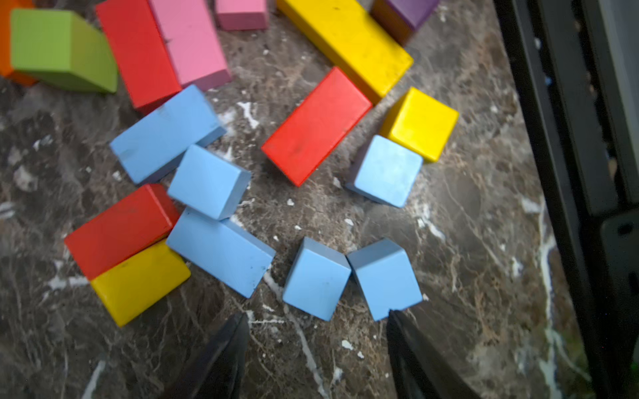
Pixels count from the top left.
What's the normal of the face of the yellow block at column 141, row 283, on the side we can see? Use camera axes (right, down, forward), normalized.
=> (0.62, -0.36, -0.70)
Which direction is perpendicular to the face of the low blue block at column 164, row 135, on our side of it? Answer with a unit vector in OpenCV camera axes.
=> (0.06, 0.05, -1.00)
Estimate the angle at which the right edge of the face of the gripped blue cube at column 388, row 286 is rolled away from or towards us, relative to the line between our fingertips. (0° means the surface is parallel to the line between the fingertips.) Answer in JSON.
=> {"direction": "away", "degrees": 2}
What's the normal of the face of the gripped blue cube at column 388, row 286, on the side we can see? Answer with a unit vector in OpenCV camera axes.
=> (0.05, 0.05, -1.00)
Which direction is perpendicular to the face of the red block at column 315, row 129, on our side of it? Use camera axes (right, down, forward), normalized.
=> (0.05, 0.06, -1.00)
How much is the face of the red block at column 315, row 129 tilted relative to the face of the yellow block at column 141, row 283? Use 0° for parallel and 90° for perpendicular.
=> 45°
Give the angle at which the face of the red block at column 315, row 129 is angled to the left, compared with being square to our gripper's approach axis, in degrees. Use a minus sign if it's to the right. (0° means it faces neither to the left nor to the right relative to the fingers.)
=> -1
